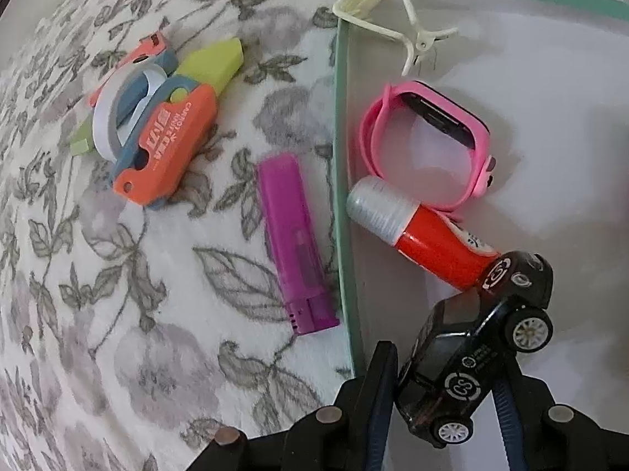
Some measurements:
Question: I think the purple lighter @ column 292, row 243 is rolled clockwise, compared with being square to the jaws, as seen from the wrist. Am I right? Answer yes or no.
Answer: no

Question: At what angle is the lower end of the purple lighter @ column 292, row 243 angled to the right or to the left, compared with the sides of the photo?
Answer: 14 degrees right

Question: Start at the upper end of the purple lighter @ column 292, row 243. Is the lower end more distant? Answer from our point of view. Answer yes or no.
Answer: no

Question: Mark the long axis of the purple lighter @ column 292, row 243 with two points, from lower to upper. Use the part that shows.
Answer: column 317, row 331 and column 274, row 154

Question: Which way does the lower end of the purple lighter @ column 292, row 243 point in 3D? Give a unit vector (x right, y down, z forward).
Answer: [0.25, 0.93, -0.27]

